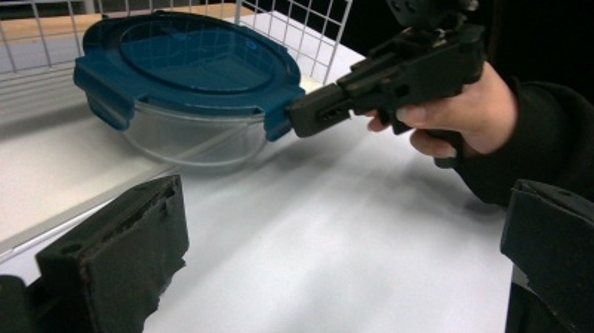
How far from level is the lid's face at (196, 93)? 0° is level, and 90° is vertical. 1°
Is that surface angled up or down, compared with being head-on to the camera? Up
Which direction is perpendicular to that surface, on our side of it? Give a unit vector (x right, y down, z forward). (0.22, -0.73, -0.65)
